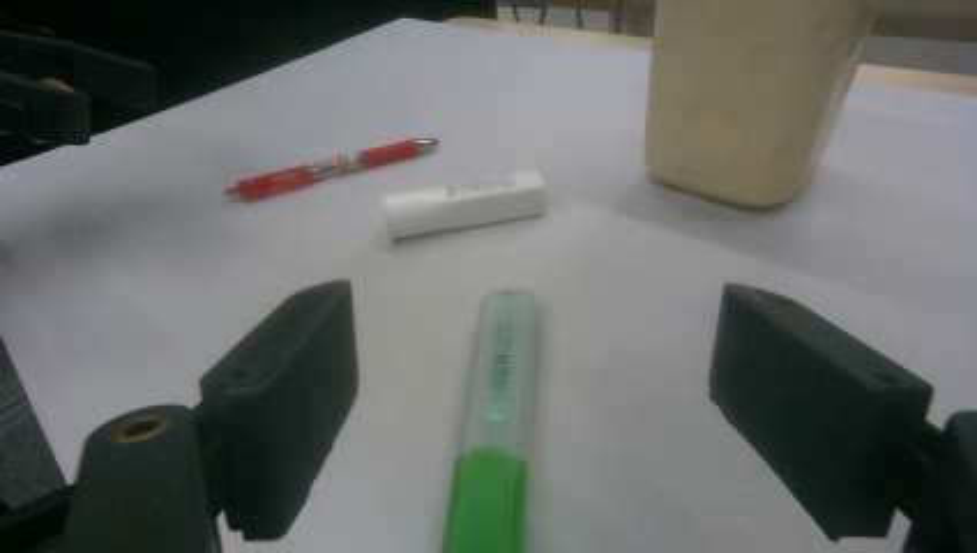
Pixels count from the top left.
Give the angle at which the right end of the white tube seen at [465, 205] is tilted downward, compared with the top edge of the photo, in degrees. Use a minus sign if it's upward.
-9
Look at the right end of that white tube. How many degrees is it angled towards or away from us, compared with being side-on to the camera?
away by 5 degrees
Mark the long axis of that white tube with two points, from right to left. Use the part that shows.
[544, 193] and [385, 217]
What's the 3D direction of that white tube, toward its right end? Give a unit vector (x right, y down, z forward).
[0.98, -0.16, 0.12]
